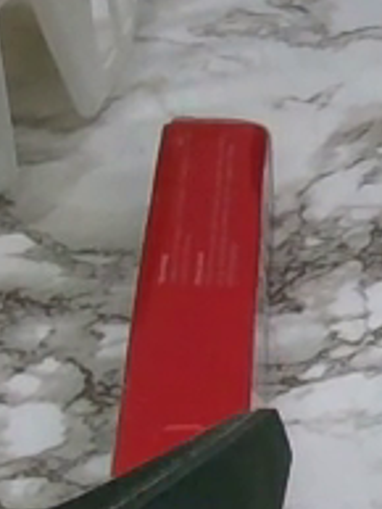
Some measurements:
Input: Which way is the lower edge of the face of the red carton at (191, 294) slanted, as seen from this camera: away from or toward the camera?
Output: Toward.
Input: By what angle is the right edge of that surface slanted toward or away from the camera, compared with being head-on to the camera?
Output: 5° toward.
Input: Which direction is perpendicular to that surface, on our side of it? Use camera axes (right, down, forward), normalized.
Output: x=-0.08, y=-0.55, z=-0.83
